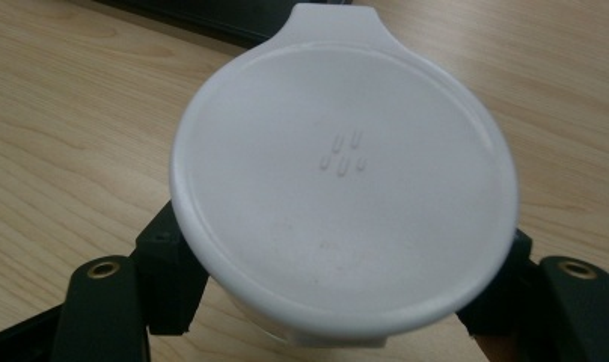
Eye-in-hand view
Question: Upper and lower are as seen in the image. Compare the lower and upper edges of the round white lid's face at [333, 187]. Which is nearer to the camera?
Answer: the lower edge

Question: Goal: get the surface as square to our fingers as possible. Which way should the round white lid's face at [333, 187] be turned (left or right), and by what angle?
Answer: turn it left by 2°

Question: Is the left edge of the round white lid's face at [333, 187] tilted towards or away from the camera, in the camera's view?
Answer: towards the camera

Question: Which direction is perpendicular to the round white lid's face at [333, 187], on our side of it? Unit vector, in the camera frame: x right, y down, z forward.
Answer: (0.07, -0.42, -0.90)

